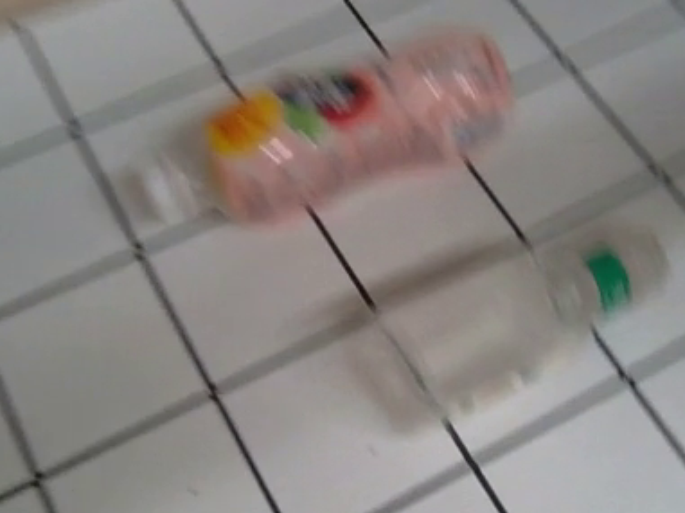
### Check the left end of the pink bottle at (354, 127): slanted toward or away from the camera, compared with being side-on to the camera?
toward

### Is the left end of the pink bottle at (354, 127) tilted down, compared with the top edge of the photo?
yes

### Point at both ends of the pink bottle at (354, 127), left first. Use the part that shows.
(208, 180) and (507, 73)

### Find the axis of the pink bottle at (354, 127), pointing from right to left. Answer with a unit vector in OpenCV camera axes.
x=-0.89, y=0.35, z=-0.29

